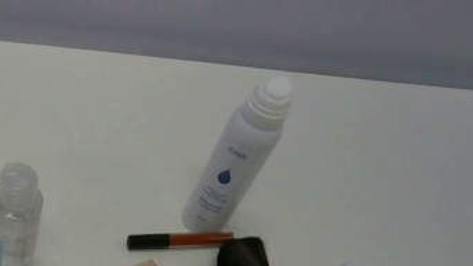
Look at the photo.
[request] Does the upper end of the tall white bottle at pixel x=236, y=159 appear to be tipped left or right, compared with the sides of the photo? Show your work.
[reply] Ends: upper x=282, y=76; lower x=195, y=232
Result: Right
